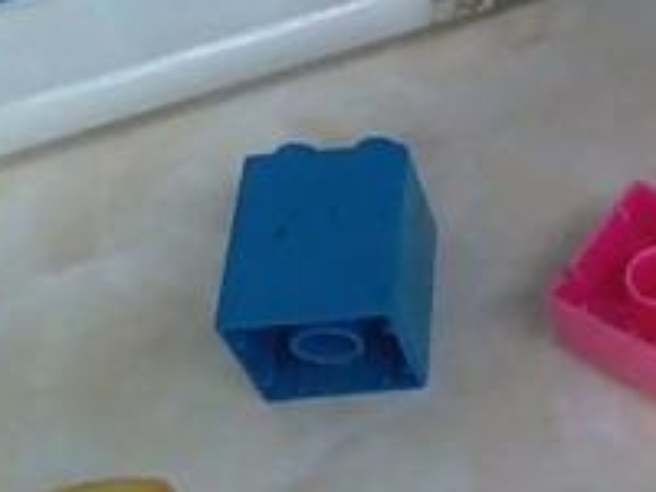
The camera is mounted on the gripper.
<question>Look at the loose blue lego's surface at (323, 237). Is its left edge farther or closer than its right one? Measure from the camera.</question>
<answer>farther</answer>
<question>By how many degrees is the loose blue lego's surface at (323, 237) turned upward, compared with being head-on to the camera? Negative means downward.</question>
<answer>32</answer>
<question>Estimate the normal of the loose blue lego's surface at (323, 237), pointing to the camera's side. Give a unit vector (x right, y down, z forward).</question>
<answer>(-0.24, -0.51, -0.82)</answer>
